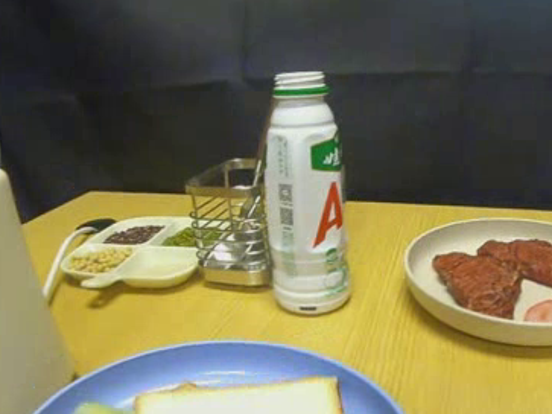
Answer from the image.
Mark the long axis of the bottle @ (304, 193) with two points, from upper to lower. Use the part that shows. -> (300, 72) and (310, 314)
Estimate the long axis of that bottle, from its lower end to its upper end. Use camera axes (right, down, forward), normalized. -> (-0.05, -0.97, -0.23)
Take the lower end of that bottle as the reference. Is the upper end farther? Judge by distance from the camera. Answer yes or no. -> no
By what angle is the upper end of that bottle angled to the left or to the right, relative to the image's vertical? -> 2 deg left
